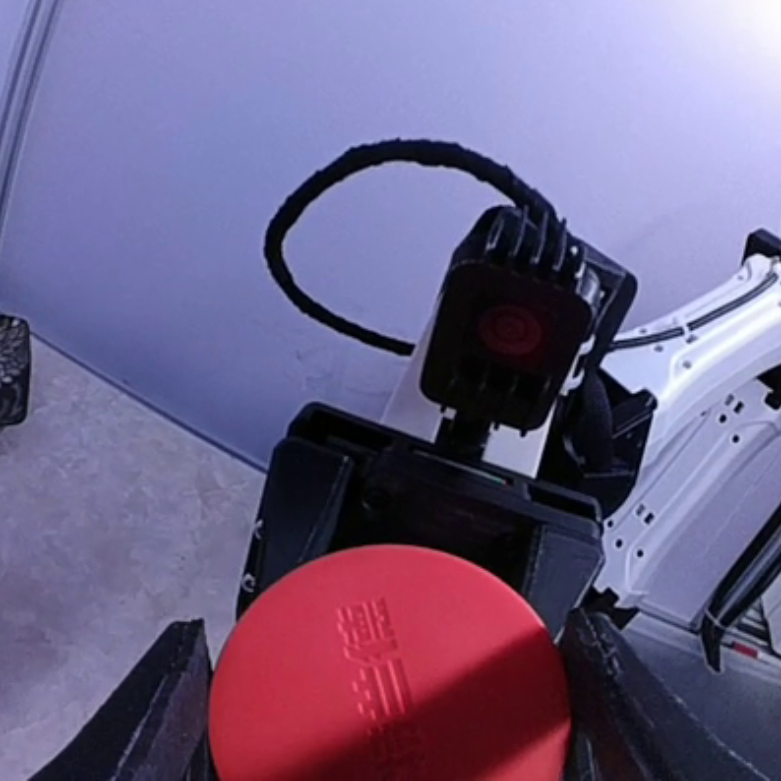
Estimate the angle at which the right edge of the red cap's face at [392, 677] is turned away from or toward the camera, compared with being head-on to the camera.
Away from the camera by 1 deg
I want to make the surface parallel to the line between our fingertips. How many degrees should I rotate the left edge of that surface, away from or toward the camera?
Turn it away from the camera by 1 deg
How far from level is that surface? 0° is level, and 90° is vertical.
42 deg
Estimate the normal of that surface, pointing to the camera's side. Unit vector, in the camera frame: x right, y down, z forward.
[0.02, -0.43, -0.90]
